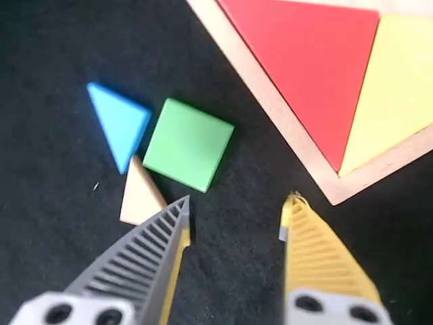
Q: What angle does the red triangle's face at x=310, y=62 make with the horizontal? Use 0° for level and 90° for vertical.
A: 1°
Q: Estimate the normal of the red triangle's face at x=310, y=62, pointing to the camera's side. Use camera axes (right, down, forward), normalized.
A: x=-0.14, y=0.19, z=-0.97
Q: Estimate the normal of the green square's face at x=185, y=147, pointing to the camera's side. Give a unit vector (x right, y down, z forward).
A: x=-0.14, y=0.21, z=-0.97
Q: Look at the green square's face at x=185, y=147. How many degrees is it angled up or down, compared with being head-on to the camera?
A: 10° down
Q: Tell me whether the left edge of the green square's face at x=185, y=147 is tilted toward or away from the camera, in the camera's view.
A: Away from the camera
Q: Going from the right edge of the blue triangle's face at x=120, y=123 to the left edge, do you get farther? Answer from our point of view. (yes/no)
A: Yes
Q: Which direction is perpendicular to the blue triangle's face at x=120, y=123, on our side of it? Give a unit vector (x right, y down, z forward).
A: x=-0.16, y=0.22, z=-0.96
